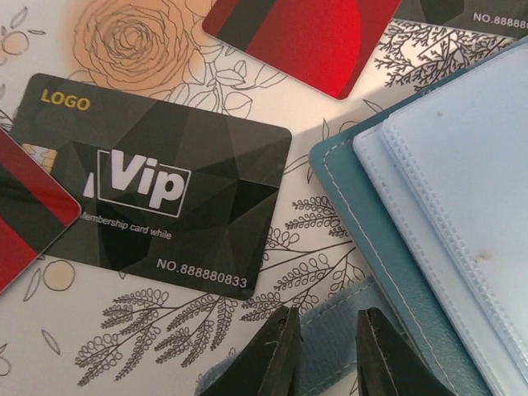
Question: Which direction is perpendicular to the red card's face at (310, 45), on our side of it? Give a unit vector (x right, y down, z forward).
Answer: x=-0.13, y=-0.15, z=-0.98

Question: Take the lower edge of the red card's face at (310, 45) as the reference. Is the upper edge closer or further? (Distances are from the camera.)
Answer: Further.

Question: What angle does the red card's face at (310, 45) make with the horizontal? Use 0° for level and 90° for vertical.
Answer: 0 degrees.

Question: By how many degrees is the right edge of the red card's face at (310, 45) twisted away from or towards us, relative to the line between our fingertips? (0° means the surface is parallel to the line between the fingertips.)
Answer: Away by 3 degrees.

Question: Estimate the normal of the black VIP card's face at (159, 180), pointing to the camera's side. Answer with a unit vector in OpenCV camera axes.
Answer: x=-0.13, y=-0.15, z=-0.98

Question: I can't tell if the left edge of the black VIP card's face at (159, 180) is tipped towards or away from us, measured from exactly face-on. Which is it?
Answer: Away.

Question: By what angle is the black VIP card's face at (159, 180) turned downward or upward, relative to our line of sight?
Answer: Up by 12 degrees.

